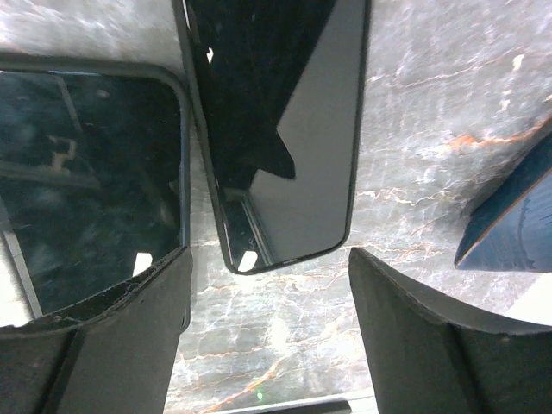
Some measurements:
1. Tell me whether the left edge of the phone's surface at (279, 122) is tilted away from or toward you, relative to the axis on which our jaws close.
toward
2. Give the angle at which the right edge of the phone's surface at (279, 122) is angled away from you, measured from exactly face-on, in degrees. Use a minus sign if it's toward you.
20
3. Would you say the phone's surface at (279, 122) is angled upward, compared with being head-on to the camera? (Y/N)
N
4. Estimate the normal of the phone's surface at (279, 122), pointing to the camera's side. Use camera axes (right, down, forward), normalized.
[0.31, 0.54, -0.78]
